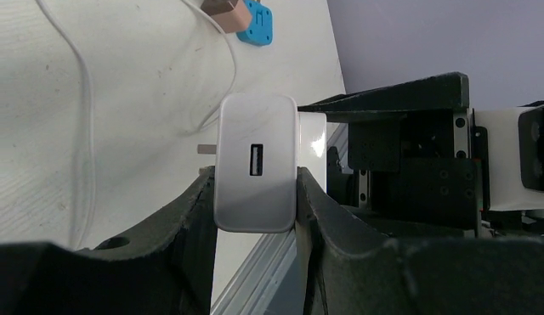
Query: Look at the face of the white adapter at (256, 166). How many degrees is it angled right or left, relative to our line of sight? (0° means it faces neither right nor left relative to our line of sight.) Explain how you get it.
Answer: Normal (right, down, forward): [0.04, -0.05, -1.00]
Result: 0°
